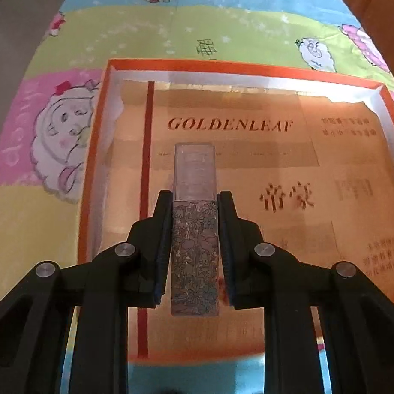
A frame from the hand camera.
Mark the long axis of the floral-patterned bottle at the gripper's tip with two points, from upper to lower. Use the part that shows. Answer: <195, 143> and <196, 316>
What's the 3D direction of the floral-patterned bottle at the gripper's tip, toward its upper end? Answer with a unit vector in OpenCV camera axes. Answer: x=-0.01, y=-0.97, z=0.26
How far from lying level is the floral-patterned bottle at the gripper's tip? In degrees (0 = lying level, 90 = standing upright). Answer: 3°
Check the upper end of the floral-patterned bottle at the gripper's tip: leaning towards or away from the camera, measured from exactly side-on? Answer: away from the camera
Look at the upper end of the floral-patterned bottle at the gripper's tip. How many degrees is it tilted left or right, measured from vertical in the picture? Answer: 0°
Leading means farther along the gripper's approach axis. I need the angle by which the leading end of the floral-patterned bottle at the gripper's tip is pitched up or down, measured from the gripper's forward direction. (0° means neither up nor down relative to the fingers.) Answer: up by 45°
